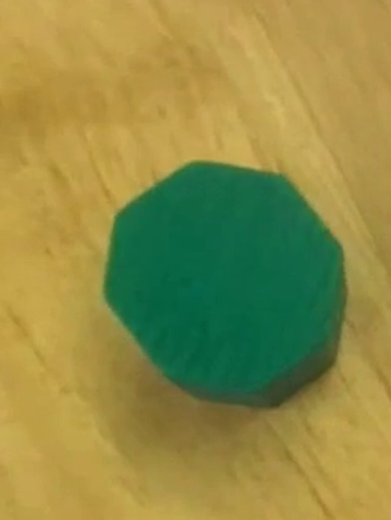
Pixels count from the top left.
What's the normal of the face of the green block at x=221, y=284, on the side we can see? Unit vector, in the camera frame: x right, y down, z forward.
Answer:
(-0.15, -0.19, -0.97)
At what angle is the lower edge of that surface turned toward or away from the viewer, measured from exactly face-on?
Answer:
10 degrees toward
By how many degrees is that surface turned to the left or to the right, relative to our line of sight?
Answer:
8 degrees left
